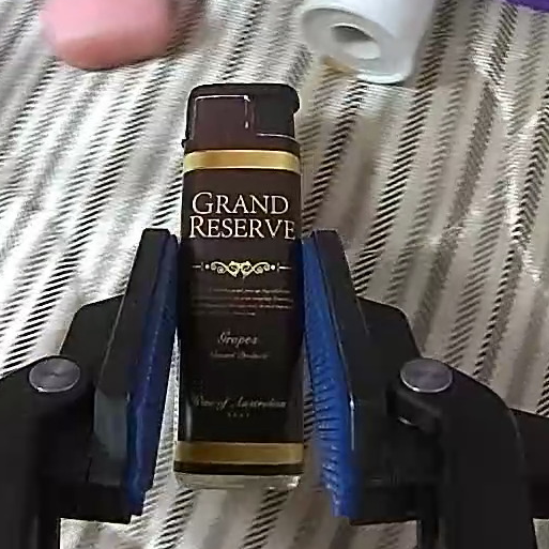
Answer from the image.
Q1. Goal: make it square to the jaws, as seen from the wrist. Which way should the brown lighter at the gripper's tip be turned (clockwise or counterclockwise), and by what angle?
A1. 0 deg

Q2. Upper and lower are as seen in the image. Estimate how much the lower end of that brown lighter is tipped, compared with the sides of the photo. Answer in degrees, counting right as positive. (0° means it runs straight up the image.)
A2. 0

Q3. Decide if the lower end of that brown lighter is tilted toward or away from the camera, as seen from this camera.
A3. toward the camera

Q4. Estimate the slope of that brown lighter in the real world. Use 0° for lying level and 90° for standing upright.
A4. 1 deg

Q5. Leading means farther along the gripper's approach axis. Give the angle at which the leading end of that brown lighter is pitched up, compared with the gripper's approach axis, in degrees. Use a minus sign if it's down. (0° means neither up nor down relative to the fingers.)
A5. 47

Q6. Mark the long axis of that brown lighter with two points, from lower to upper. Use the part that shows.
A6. <242, 481> and <240, 83>

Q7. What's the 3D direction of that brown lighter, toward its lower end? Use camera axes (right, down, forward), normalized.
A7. (0.02, 0.98, -0.20)

